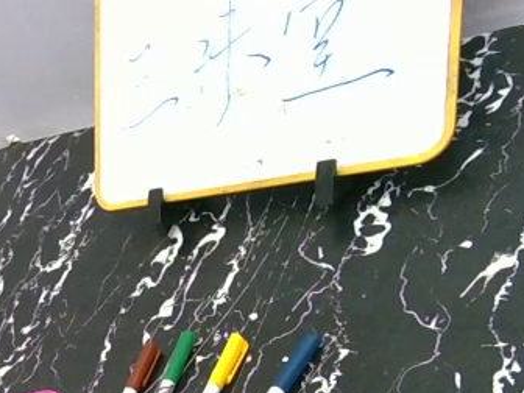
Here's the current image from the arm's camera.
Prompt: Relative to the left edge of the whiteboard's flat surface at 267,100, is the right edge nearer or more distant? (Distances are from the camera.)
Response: nearer

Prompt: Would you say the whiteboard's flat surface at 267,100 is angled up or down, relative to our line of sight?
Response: up

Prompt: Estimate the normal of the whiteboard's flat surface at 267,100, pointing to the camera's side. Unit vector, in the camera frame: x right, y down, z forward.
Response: (-0.45, -0.19, -0.87)

